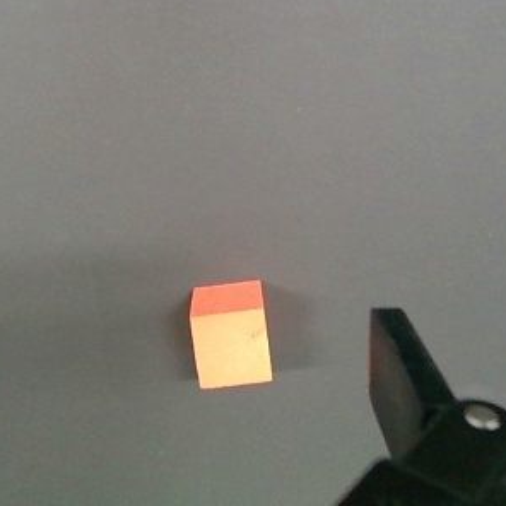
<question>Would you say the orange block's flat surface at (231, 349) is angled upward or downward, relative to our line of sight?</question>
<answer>Down</answer>
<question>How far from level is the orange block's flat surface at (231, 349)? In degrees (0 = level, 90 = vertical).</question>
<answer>1 degree</answer>
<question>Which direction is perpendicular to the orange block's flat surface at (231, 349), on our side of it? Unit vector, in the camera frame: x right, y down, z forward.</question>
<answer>[0.06, 0.31, -0.95]</answer>
